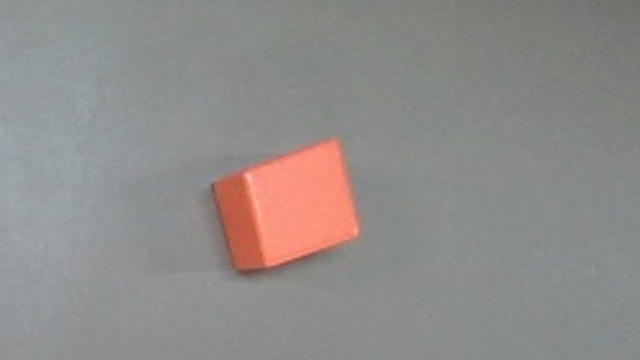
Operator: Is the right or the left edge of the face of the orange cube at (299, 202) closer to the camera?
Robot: Left.
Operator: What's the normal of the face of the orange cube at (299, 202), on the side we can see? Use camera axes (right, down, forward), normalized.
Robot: (0.40, -0.02, -0.92)
